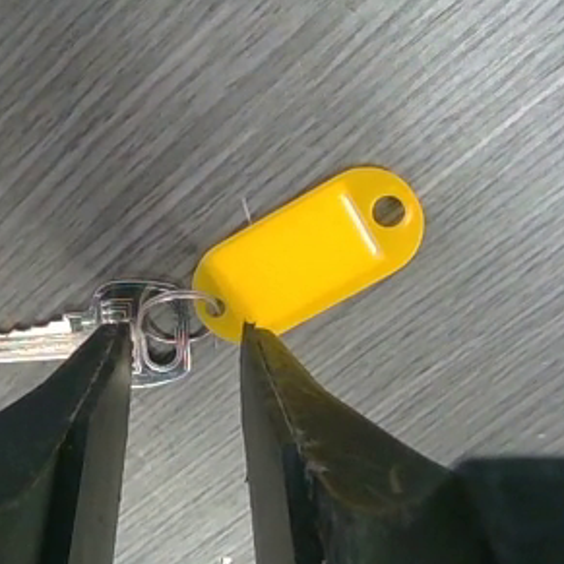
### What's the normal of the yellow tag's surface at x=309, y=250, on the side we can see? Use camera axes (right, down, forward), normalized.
[0.06, 0.29, -0.96]

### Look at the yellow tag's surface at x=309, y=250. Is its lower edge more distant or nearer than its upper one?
more distant

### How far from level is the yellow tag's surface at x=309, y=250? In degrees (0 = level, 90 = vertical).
8 degrees

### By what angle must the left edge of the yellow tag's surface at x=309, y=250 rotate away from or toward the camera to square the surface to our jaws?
turn it toward the camera by 3 degrees

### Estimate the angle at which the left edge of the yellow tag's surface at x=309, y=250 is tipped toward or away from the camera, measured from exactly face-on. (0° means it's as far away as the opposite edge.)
toward by 5 degrees

